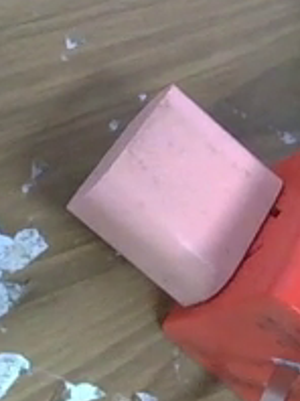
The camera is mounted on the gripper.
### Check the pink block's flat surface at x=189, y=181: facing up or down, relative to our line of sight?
up

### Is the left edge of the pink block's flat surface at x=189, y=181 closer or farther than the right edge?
closer

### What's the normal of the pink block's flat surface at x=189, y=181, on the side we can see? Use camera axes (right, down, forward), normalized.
[0.42, -0.25, -0.87]

